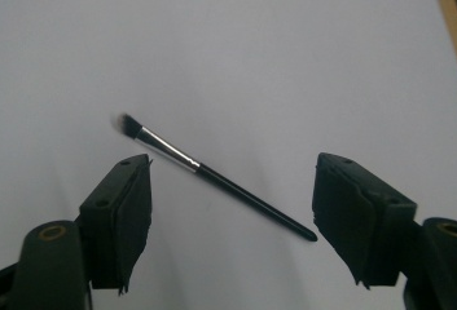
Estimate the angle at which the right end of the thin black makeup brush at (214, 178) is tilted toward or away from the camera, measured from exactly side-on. 22° away
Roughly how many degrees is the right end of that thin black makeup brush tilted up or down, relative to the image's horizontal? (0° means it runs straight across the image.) 31° down
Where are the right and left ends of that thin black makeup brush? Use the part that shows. (316, 240) and (117, 118)
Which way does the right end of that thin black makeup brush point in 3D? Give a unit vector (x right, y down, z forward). (0.79, 0.52, 0.32)
